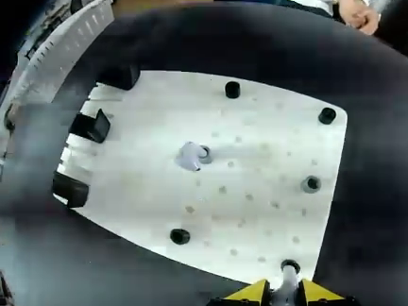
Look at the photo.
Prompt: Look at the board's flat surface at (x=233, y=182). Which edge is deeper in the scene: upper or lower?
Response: Upper.

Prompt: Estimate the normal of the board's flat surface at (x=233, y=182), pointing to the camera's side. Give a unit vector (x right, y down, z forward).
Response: (-0.24, -0.35, -0.90)

